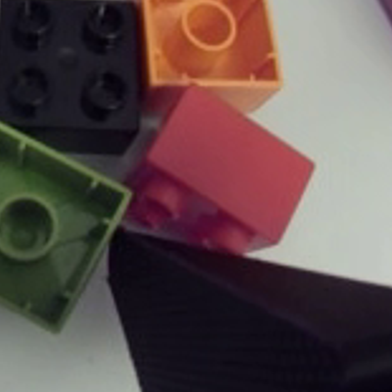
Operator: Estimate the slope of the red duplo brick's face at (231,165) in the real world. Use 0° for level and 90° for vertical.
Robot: 1 degree
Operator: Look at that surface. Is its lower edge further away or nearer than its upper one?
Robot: nearer
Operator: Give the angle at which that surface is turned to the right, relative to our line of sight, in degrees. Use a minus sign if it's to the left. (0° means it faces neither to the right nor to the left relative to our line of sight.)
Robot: 21
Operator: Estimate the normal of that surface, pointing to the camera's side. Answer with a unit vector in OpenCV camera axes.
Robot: [0.30, -0.16, -0.94]
